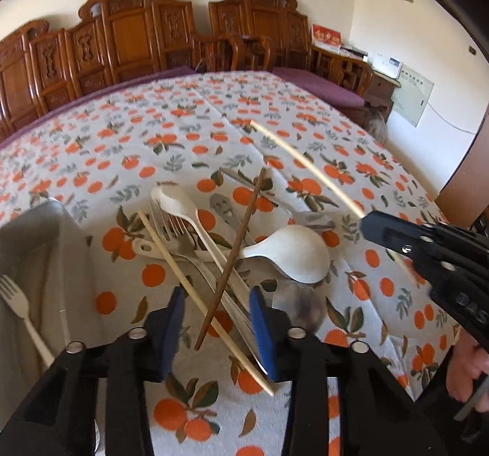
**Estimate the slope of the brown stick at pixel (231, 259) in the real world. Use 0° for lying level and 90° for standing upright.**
0°.

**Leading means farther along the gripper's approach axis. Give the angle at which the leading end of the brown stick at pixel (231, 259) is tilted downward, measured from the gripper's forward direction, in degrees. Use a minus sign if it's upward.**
-42

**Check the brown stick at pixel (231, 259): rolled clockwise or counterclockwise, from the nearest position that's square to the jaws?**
CW.

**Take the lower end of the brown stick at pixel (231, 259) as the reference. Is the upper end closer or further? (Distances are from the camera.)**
Further.

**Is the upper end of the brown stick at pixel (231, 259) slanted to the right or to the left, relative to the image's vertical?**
Right.

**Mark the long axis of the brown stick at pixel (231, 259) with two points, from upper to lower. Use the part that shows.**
(265, 167) and (195, 350)

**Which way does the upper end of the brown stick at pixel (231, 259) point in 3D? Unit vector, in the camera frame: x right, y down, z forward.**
[0.28, -0.76, 0.59]

